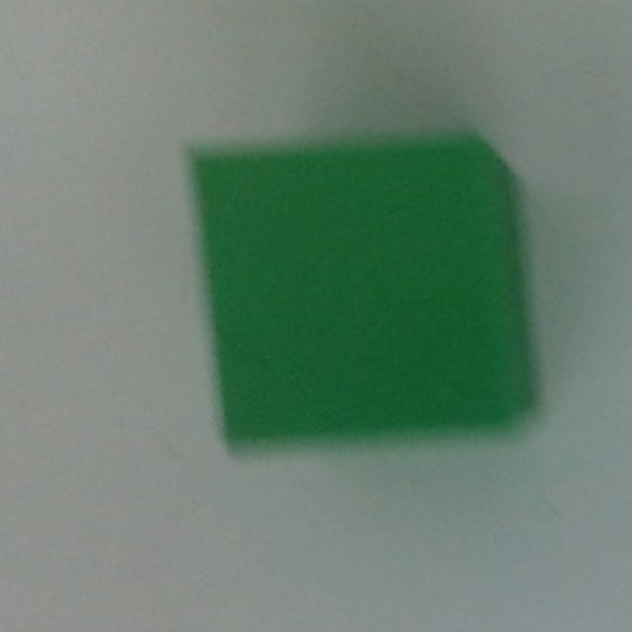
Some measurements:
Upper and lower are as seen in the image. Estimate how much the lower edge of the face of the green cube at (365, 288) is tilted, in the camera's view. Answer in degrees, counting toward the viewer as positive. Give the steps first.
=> Normal (right, down, forward): x=-0.24, y=0.00, z=-0.97
Result: 1
